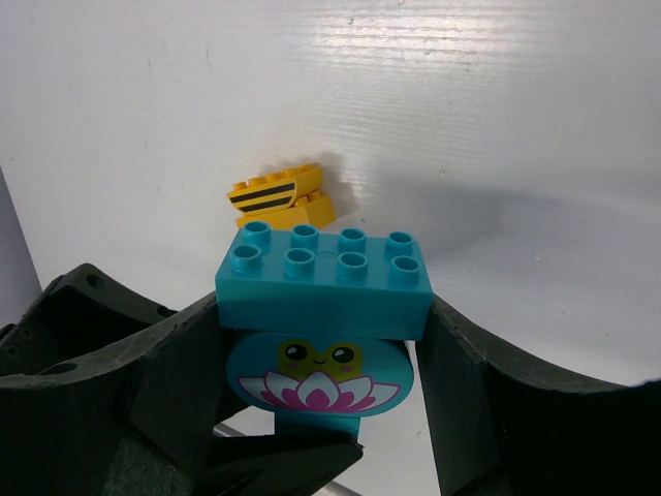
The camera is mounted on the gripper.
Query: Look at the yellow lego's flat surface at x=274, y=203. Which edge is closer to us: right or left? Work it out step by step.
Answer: Normal (right, down, forward): [-0.49, 0.36, -0.80]
Result: Right
